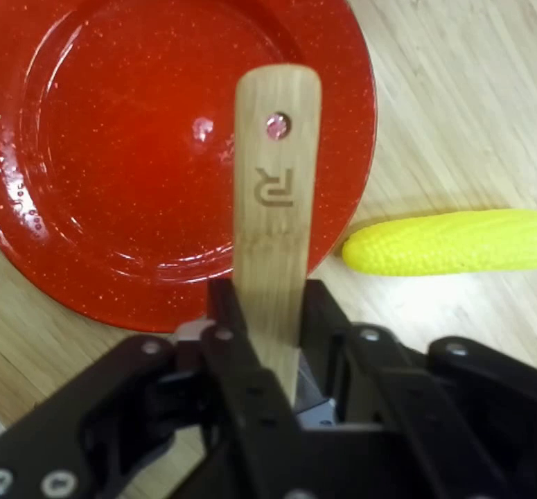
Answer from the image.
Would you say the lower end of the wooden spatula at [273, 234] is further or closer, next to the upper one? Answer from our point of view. further
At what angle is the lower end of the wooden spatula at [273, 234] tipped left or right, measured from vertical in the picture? 0 degrees
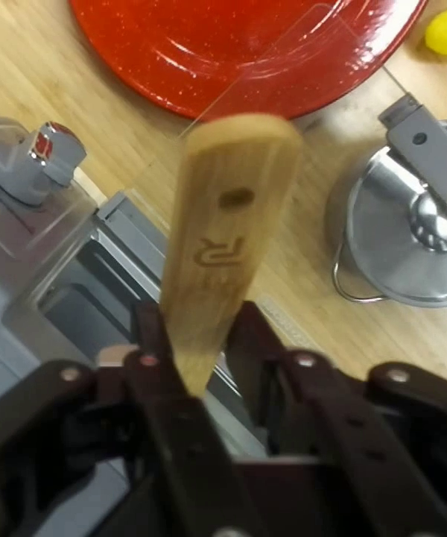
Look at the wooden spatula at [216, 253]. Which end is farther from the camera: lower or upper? lower
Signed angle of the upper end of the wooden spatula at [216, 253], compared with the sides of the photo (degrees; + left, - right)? -16
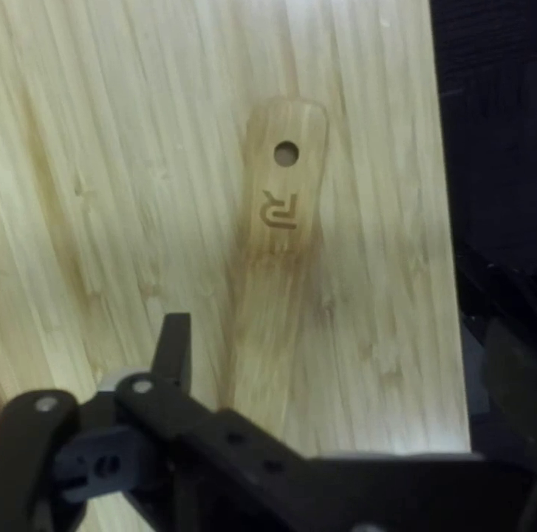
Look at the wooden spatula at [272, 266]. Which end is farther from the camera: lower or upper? lower
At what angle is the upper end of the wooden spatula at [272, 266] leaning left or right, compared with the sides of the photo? 6 degrees right
